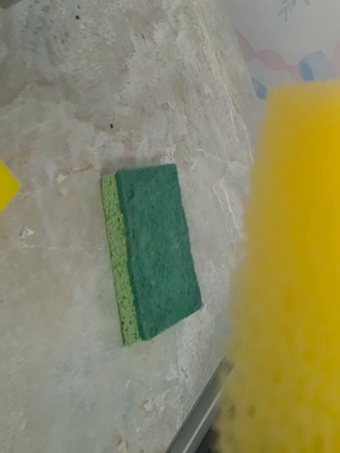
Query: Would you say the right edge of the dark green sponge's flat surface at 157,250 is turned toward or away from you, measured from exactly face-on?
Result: away
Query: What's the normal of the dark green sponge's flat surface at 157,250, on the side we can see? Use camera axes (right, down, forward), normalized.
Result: [0.76, -0.18, -0.63]
